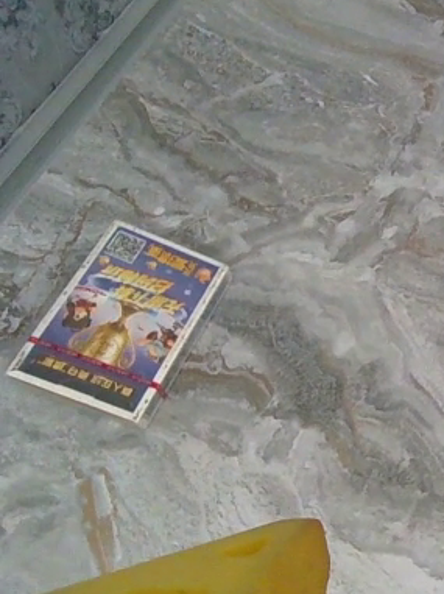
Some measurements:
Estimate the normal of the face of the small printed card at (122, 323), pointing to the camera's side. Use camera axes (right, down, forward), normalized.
x=-0.11, y=-0.37, z=-0.92
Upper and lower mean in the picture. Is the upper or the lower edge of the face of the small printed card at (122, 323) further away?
upper
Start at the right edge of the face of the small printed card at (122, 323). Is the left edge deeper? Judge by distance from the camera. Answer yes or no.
yes
